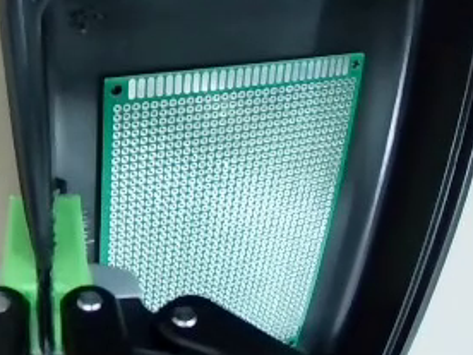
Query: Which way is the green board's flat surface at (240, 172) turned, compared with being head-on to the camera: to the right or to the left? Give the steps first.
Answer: Normal (right, down, forward): x=0.44, y=0.51, z=-0.74
Result: To the right
